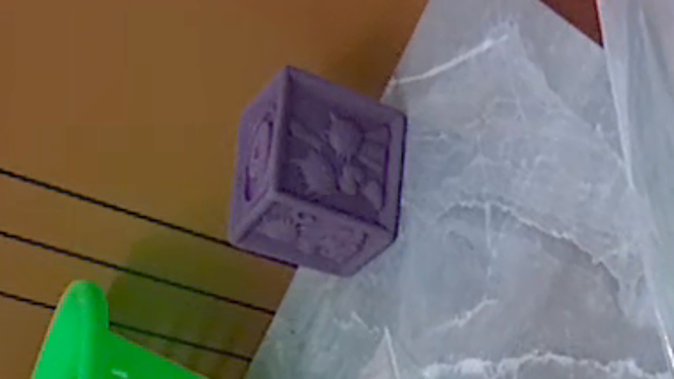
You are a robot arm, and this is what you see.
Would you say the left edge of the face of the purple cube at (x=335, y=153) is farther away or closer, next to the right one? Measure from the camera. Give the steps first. Normal (right, down, forward): [0.24, -0.35, -0.90]
Result: closer
